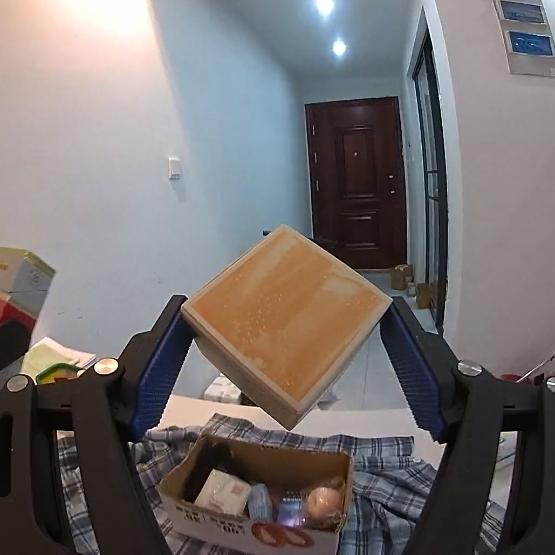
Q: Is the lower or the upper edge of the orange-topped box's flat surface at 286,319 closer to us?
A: Lower
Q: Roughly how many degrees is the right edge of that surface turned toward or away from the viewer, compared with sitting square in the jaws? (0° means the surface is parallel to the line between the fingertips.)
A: Away by 3 degrees
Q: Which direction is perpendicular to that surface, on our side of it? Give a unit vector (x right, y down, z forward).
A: (0.04, -0.52, -0.85)
